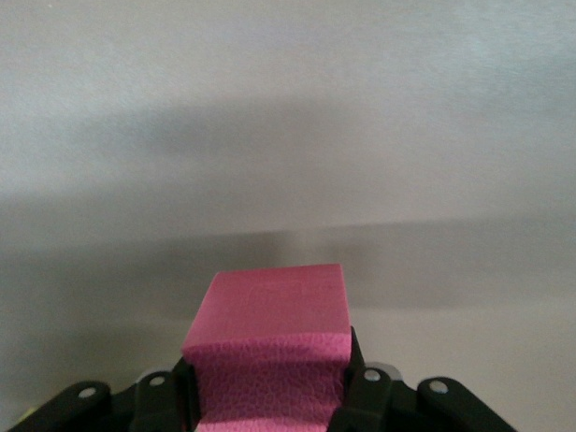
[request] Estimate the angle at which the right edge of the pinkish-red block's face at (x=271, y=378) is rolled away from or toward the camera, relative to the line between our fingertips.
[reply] toward the camera by 4 degrees
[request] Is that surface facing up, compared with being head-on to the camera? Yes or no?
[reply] no
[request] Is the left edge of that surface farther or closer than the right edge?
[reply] farther
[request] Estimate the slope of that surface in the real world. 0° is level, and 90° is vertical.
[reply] 12 degrees
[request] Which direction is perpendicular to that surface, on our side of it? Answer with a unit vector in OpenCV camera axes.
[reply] (-0.09, 0.11, -0.99)
